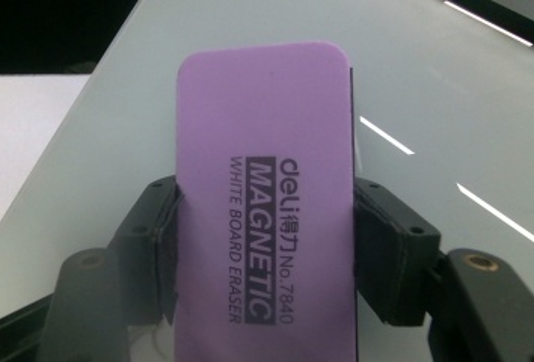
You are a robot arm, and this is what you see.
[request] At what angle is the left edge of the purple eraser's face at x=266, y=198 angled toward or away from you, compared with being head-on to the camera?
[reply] Away by 5 degrees.
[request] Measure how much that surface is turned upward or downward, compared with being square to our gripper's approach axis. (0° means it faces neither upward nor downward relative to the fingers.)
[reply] Up by 19 degrees.
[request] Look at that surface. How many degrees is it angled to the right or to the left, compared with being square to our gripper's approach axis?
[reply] Left by 12 degrees.
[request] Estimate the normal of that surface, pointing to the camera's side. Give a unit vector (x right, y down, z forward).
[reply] [-0.08, -0.02, -1.00]
